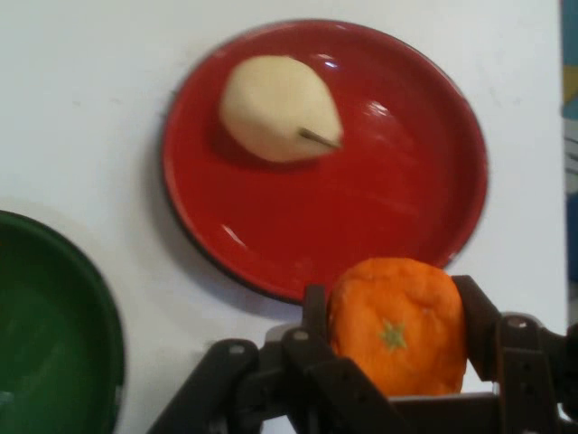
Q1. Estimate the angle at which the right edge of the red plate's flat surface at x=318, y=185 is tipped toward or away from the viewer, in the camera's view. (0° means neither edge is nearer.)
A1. 11° away

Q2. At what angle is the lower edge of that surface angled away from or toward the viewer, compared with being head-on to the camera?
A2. 26° toward

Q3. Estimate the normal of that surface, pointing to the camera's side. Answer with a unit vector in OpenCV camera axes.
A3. (0.13, -0.39, -0.91)

